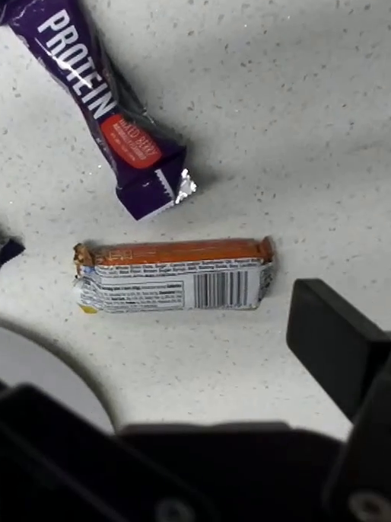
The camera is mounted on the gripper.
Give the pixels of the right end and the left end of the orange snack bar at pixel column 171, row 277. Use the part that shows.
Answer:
column 276, row 271 and column 74, row 283
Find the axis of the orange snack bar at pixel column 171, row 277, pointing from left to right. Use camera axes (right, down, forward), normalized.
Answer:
x=0.99, y=-0.07, z=0.11
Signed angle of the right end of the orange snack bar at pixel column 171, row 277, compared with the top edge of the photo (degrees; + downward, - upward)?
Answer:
-3
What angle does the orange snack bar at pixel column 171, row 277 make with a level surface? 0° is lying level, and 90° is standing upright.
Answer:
1 degree.
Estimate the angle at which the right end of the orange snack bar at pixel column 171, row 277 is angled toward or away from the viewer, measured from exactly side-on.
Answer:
4 degrees away.
